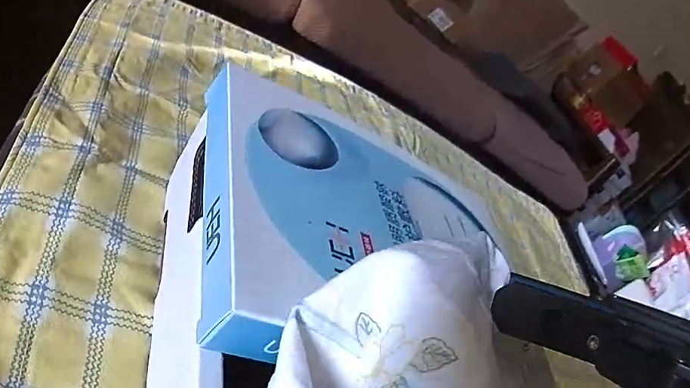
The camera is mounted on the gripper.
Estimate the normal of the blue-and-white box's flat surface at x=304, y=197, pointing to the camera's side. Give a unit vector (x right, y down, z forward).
x=0.60, y=-0.64, z=-0.48
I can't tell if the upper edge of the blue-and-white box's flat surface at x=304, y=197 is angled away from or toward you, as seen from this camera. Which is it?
away
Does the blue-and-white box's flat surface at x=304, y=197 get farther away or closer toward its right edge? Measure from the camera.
farther away
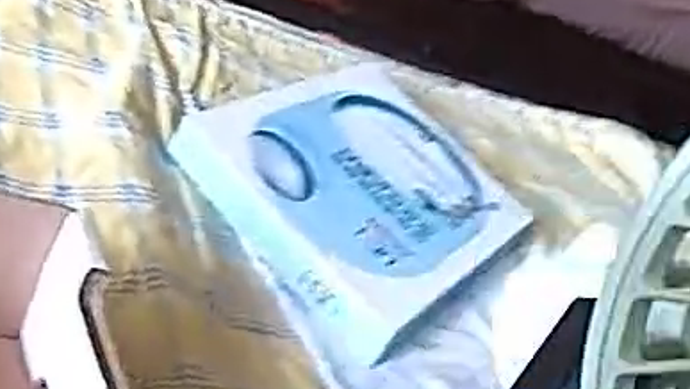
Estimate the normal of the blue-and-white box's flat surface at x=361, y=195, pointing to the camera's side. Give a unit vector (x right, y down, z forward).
x=0.49, y=-0.70, z=-0.52
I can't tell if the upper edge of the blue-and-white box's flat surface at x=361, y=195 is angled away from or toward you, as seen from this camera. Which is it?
away
